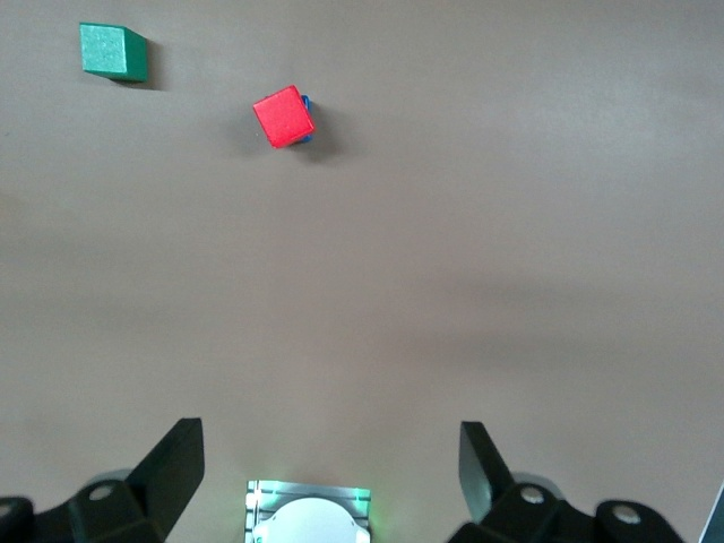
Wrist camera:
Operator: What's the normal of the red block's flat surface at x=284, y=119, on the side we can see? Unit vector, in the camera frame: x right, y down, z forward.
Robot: [0.01, 0.30, -0.95]
